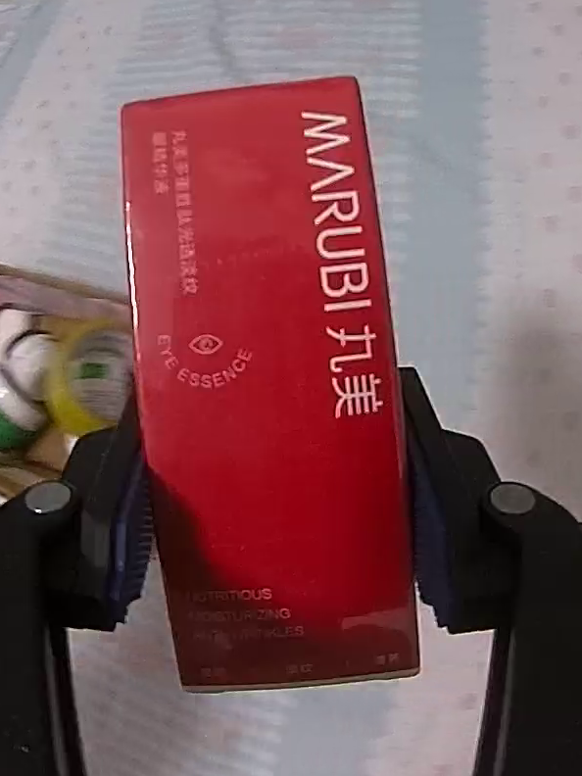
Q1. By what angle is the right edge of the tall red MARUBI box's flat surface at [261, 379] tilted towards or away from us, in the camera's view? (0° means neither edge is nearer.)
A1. 0°

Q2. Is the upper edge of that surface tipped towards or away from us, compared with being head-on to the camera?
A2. towards

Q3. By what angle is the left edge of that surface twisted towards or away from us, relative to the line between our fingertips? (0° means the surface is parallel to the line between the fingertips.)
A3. 1° towards

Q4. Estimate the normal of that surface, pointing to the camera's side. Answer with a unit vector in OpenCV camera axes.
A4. [0.05, 0.16, -0.99]

